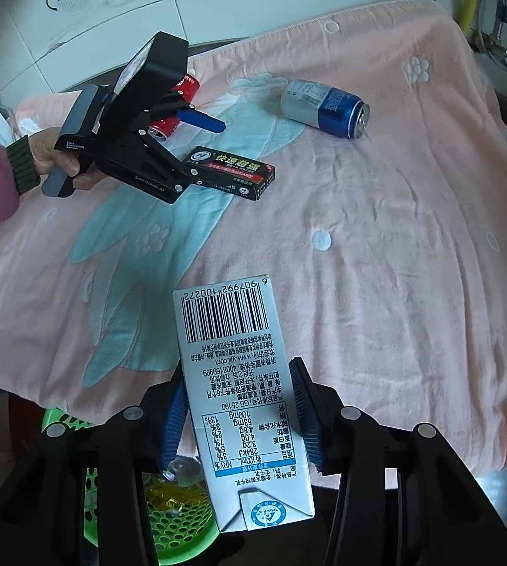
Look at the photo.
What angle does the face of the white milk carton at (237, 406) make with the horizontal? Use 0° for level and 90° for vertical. 12 degrees
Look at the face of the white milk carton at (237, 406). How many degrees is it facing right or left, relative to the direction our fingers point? 3 degrees right
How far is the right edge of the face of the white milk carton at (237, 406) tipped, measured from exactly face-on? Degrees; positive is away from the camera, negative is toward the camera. 2
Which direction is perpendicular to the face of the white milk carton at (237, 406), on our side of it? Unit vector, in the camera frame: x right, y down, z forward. [0.10, -0.38, -0.92]
